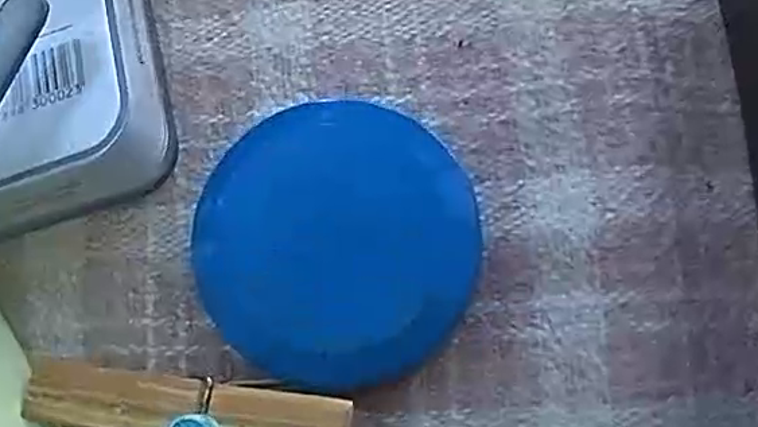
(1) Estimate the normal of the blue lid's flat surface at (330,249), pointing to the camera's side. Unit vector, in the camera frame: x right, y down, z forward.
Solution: [-0.08, -0.23, -0.97]
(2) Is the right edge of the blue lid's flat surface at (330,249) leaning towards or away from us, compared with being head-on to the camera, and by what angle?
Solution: Towards by 8°
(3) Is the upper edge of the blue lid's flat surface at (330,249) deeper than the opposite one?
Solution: Yep
